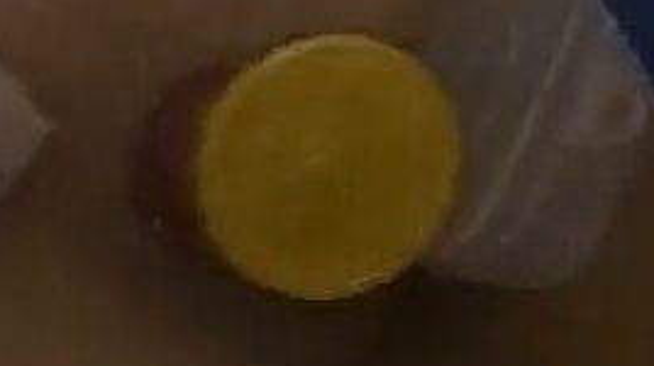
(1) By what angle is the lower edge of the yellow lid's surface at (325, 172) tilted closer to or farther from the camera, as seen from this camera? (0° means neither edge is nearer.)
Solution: Farther by 2°.
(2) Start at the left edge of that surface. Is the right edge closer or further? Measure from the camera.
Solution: Further.
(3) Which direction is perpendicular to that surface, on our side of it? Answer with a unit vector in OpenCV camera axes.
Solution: x=0.29, y=0.04, z=-0.96
